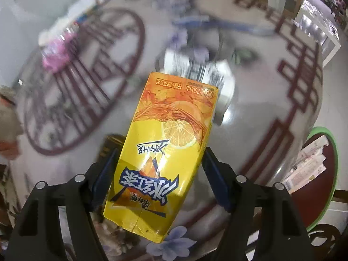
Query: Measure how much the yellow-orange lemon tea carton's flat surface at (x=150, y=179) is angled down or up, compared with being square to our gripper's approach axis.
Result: Up by 34 degrees.
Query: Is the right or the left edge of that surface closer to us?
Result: The right edge.
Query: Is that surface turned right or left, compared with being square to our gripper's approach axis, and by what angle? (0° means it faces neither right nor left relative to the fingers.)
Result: Left by 14 degrees.
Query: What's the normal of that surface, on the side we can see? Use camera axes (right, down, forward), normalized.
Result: [-0.10, -0.21, -0.97]
